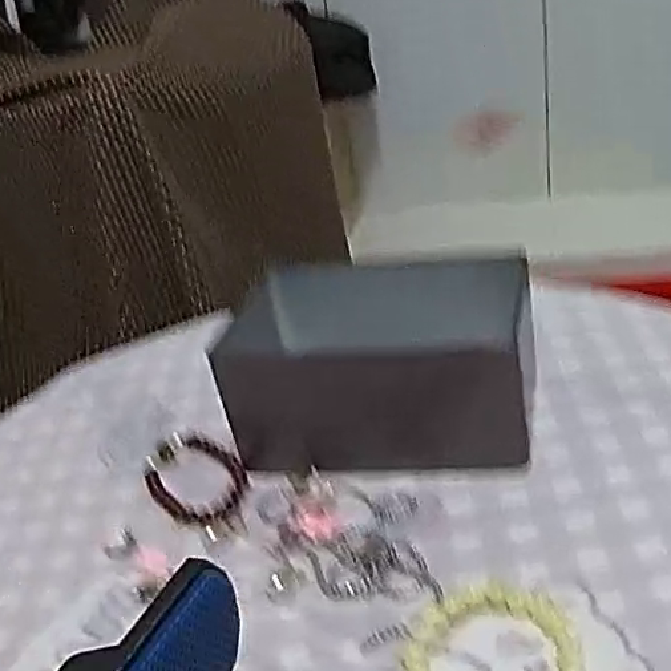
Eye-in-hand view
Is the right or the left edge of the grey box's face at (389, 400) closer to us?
Right
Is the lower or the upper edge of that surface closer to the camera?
Upper
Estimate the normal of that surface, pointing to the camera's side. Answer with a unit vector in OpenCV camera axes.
(-0.25, 0.49, -0.83)
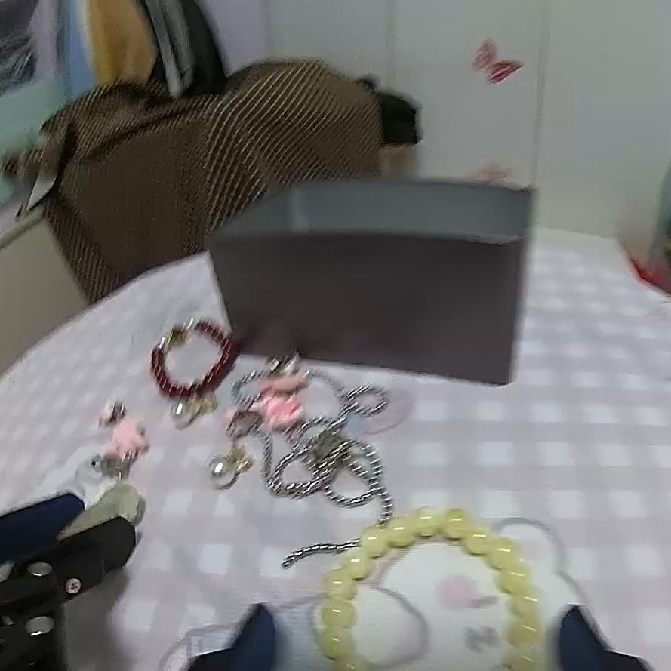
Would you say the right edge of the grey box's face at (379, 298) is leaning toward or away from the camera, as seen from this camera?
Toward
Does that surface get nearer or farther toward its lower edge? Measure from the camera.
Farther
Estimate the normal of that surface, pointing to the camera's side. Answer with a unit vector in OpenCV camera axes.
(-0.38, 0.53, -0.75)
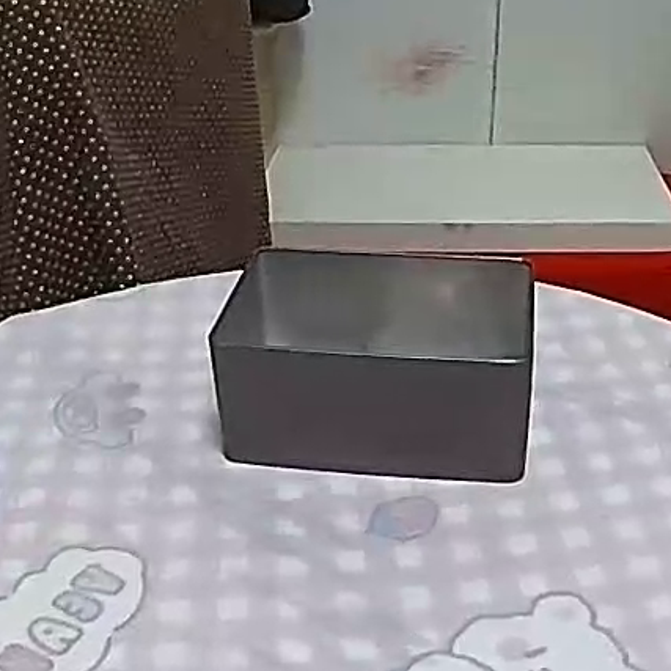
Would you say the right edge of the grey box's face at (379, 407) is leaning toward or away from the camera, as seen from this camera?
Toward
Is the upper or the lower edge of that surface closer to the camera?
Upper
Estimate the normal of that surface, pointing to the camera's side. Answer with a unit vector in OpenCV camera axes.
(-0.18, 0.53, -0.83)
